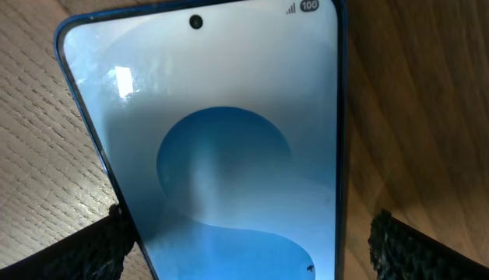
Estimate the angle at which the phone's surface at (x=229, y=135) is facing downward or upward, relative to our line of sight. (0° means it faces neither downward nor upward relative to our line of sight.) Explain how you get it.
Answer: Normal (right, down, forward): (0.03, 0.41, -0.91)
Result: Down by 23°
